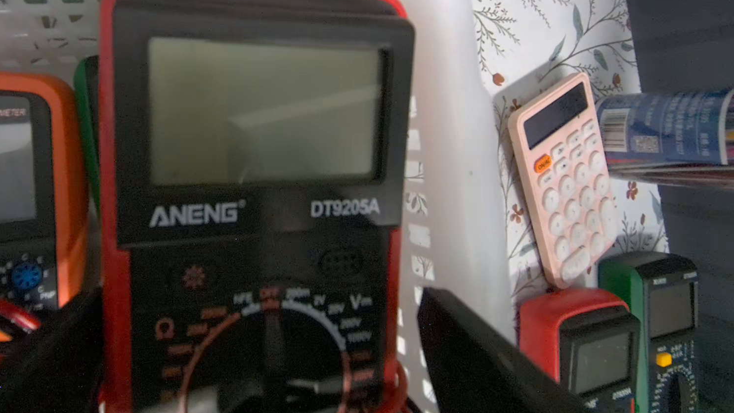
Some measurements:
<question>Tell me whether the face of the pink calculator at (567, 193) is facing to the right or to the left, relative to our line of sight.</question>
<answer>Right.</answer>
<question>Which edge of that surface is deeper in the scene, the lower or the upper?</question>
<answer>Lower.</answer>
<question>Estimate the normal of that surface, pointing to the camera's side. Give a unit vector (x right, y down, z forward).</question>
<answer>(0.59, 0.24, -0.77)</answer>
